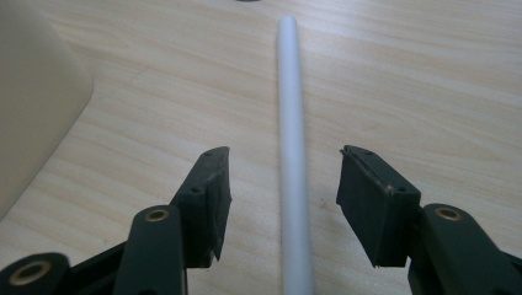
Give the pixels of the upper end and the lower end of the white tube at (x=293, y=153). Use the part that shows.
(x=286, y=16) and (x=299, y=294)
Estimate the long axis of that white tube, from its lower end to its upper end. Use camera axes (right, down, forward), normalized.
x=0.01, y=-0.92, z=0.40
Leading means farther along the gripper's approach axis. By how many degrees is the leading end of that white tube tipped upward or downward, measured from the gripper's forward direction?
48° upward
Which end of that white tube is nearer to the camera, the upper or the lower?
the lower end
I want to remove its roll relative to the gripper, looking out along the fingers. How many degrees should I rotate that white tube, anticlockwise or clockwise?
0°
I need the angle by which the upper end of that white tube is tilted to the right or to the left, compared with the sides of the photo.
3° to the left
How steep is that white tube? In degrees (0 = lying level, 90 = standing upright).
1°
